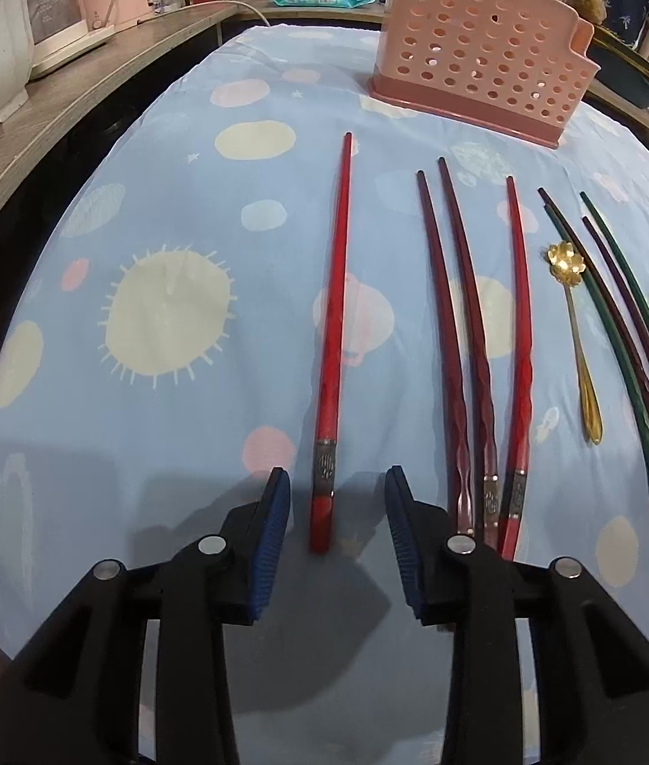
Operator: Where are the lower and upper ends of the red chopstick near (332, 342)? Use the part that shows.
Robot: (318, 553) and (348, 133)
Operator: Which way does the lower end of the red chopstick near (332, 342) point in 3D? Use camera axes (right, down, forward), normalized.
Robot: x=-0.07, y=0.93, z=-0.36
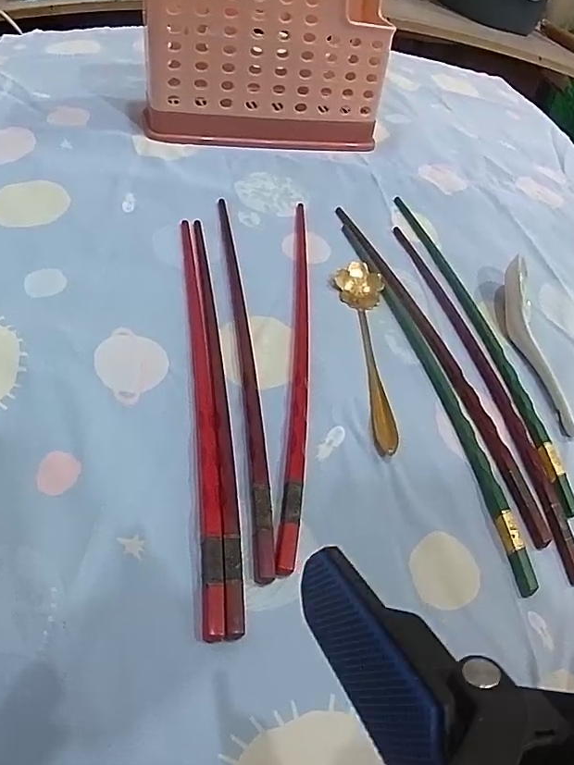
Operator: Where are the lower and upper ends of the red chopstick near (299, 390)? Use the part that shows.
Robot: (282, 575) and (299, 203)
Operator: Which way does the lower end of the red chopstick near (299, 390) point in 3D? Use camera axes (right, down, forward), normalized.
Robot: x=-0.05, y=0.76, z=-0.64
